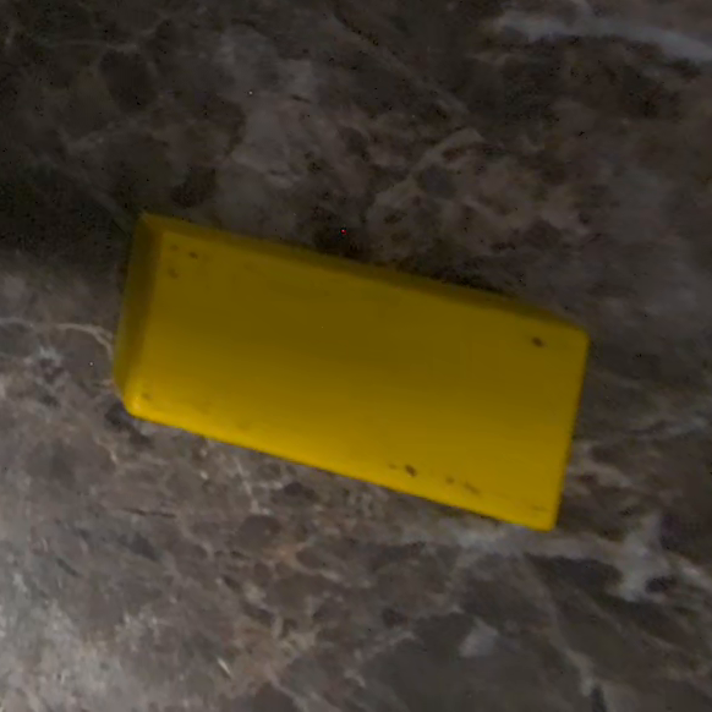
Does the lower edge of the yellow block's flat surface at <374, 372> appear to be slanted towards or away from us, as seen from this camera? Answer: away from us
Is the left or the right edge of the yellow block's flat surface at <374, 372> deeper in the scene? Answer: the right edge
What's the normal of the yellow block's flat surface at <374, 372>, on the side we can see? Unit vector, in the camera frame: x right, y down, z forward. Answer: [0.36, 0.32, -0.88]
